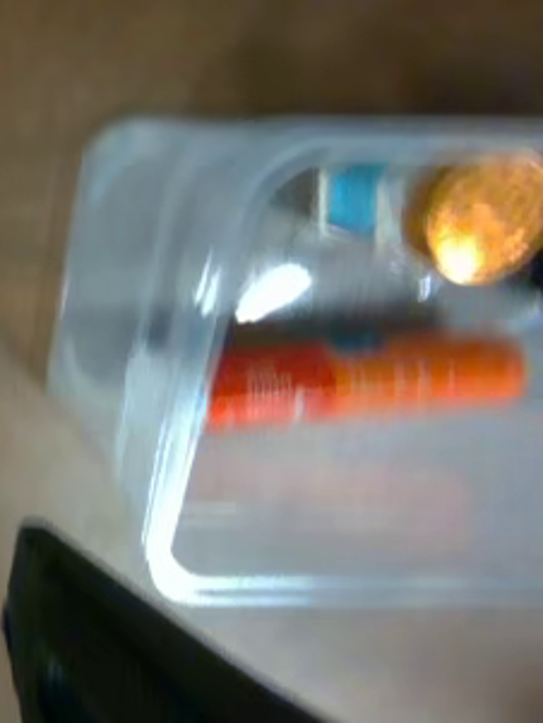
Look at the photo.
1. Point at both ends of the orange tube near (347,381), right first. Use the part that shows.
(525,365) and (202,395)
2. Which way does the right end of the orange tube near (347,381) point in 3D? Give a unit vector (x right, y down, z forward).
[0.79, -0.10, 0.61]
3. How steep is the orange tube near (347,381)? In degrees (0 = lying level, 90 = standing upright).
3°
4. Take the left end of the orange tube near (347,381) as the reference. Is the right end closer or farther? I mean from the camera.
farther
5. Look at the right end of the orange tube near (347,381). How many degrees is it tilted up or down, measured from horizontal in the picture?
5° up
